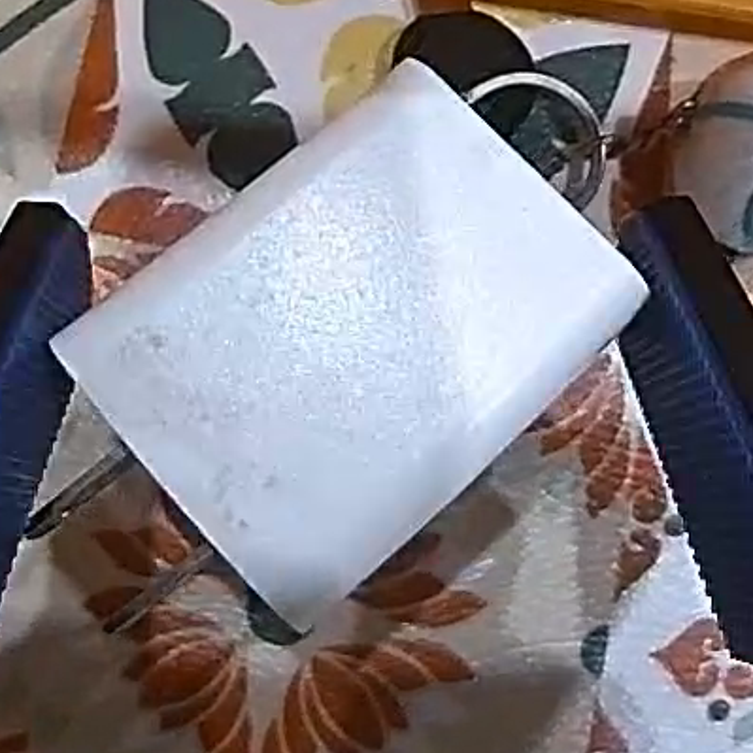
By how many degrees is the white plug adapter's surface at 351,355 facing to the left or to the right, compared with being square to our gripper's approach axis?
0°
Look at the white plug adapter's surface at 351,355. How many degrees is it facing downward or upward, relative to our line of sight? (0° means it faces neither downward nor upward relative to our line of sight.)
up by 7°
